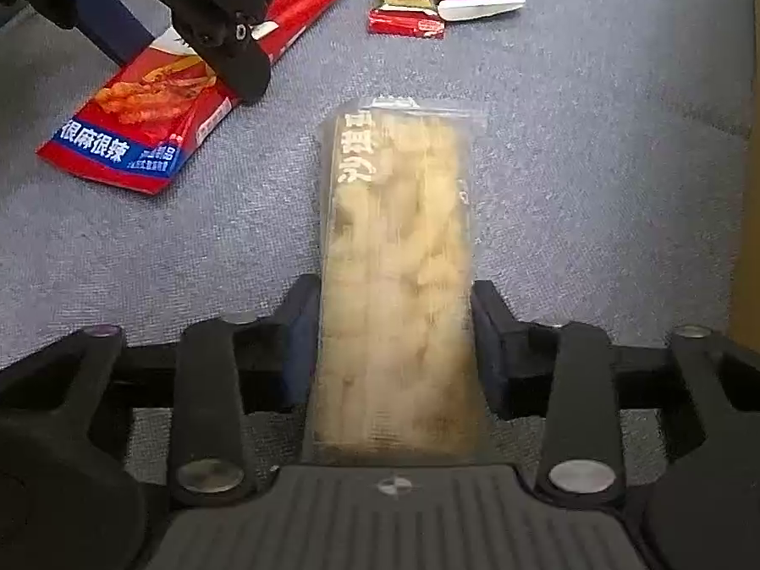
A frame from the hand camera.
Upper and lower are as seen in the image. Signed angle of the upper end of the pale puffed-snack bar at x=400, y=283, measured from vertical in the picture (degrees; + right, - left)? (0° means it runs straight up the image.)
0
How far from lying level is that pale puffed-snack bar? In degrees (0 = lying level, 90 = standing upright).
0 degrees
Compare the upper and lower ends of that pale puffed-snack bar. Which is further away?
Upper
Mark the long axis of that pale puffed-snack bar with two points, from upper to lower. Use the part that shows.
x=401, y=99 and x=398, y=465
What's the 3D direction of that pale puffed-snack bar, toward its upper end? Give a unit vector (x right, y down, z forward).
[0.03, -0.88, 0.48]
